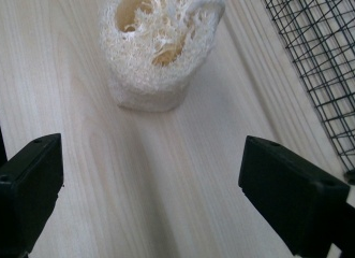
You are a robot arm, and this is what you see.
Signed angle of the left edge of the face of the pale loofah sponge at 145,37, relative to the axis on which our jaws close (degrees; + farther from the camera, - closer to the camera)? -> 15
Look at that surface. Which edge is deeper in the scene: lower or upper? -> The upper edge
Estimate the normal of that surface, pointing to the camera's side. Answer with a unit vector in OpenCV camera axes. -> (-0.04, -0.12, -0.99)
